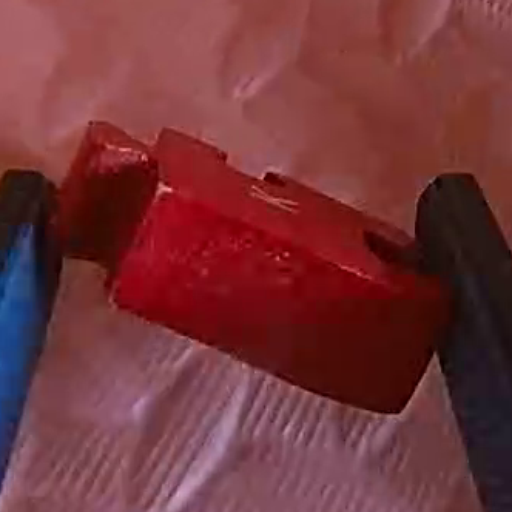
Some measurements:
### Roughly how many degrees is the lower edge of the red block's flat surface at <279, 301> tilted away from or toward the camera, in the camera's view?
30° away

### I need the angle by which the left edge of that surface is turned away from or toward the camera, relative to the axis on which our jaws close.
8° away

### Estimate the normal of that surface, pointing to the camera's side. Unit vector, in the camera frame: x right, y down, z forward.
[-0.11, 0.45, -0.89]

